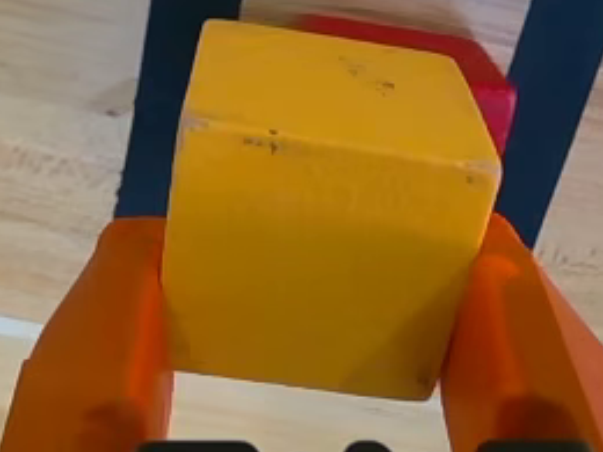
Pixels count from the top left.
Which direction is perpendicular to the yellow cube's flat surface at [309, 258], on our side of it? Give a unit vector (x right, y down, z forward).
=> (0.01, 0.47, -0.89)
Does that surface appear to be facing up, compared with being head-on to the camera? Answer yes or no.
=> no
